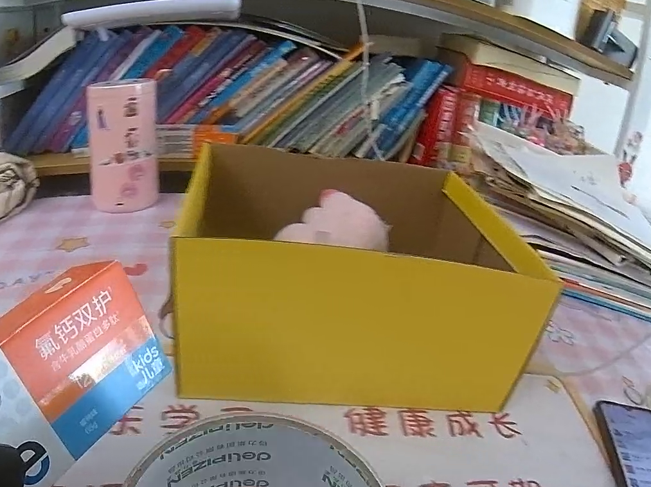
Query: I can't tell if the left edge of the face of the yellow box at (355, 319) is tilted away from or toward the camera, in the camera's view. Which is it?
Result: toward
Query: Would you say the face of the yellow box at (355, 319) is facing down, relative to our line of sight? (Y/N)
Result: Y
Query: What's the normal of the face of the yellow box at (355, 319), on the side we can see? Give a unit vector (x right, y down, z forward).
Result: x=0.13, y=0.45, z=-0.88
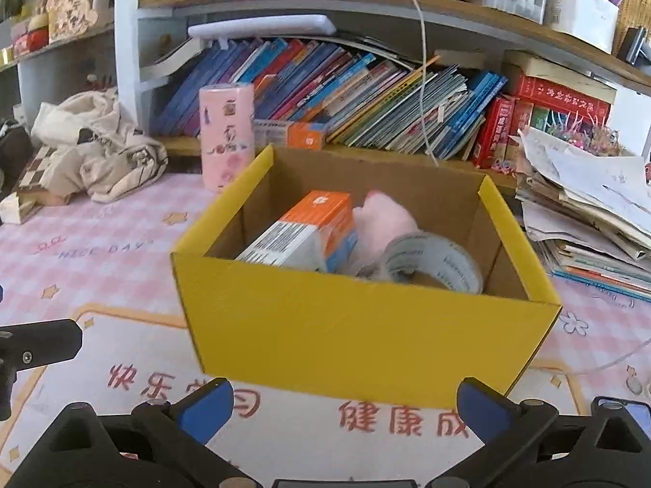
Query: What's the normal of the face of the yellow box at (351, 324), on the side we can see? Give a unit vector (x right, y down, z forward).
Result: x=-0.14, y=0.54, z=-0.83
